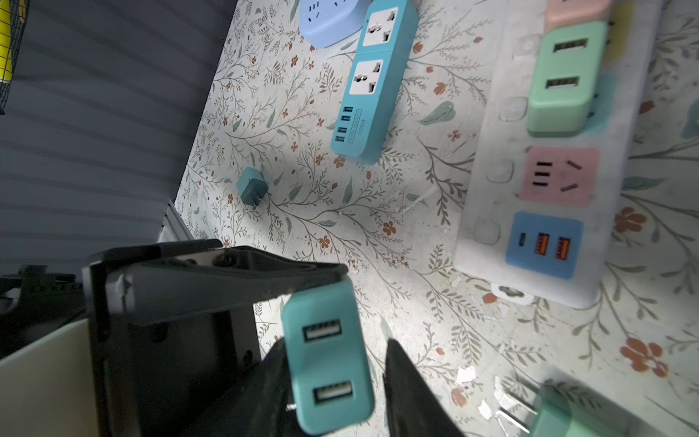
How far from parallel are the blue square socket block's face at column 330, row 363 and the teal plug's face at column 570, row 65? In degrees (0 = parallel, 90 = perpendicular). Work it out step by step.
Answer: Normal (right, down, forward): (0.07, -0.09, -0.99)
Other normal: (-0.56, -0.11, -0.82)
Result: 38°
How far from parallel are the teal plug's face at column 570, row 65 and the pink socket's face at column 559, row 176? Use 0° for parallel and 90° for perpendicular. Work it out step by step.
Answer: Normal (right, down, forward): (-0.56, -0.11, -0.82)
Other normal: (-0.58, -0.12, -0.80)
Result: 2°
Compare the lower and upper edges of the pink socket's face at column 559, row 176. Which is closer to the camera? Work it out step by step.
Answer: Normal (right, down, forward): (-0.58, -0.12, -0.80)
Result: lower
